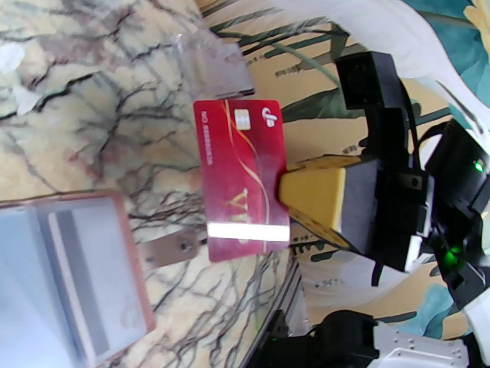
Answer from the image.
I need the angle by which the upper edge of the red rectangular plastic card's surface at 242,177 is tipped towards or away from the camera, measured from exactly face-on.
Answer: 1° towards
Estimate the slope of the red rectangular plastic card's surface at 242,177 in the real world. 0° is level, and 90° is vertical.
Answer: 46°
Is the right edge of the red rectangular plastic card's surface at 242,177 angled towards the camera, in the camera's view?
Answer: No
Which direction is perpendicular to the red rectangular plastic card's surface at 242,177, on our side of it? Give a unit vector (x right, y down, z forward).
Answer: x=0.47, y=0.04, z=-0.88
